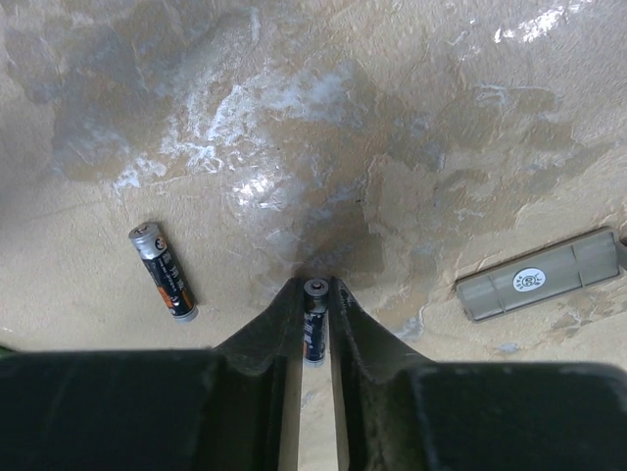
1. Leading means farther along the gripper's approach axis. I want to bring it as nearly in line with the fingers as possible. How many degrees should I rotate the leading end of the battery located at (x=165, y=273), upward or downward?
turn it downward by 74 degrees
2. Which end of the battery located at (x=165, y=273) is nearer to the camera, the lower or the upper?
the upper end
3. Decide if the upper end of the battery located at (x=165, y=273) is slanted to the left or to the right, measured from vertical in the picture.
to the left
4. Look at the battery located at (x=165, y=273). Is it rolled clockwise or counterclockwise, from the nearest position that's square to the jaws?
counterclockwise
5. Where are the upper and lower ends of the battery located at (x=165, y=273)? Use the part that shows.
(x=140, y=224) and (x=190, y=321)
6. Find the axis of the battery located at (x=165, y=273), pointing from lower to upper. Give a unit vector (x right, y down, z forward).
x=-0.19, y=-0.82, z=-0.54
